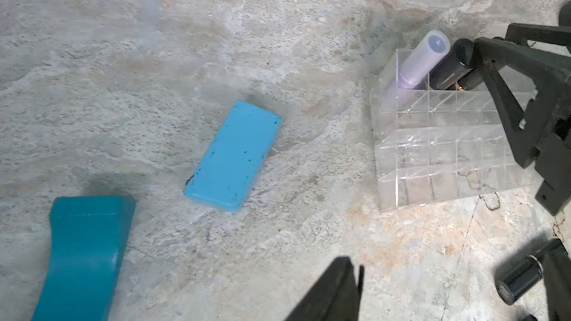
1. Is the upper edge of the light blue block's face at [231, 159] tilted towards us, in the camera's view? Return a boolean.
false
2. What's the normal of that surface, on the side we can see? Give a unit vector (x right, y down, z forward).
[0.06, -0.20, -0.98]
